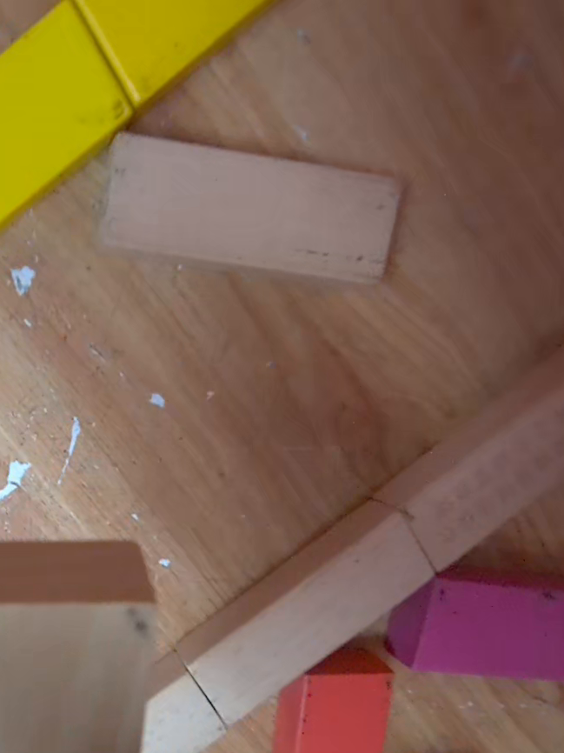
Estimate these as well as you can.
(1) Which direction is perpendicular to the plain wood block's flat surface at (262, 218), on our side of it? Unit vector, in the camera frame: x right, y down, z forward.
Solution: [0.42, 0.02, -0.91]
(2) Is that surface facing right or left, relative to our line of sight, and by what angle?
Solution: 23° right
